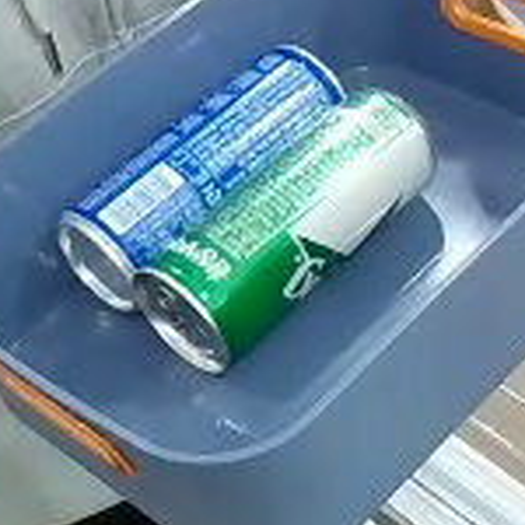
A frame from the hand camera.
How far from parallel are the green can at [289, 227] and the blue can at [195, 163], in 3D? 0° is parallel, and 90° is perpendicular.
1 degree
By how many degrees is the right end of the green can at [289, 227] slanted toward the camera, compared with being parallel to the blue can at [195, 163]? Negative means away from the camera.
0
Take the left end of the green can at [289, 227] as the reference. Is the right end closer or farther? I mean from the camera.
farther
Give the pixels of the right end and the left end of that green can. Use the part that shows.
[418, 118] and [164, 339]
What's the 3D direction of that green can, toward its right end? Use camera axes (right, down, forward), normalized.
x=0.68, y=-0.61, z=0.40
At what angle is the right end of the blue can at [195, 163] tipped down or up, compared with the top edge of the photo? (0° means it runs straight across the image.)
39 degrees up
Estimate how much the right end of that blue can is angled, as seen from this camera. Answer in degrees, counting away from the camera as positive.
25
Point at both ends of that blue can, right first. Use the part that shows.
[323, 62] and [70, 267]
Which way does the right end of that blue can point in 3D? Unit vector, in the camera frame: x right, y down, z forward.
x=0.68, y=-0.61, z=0.41
